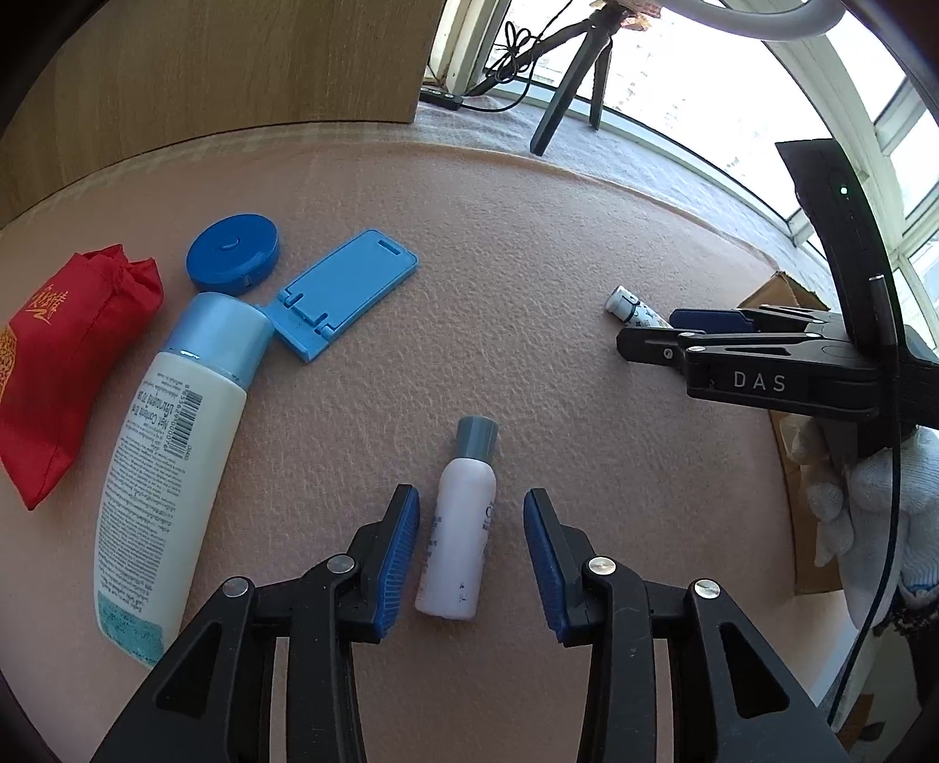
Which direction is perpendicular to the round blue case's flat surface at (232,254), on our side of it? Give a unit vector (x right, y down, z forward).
(0.29, -0.40, -0.87)
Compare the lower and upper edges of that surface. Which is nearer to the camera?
Lower
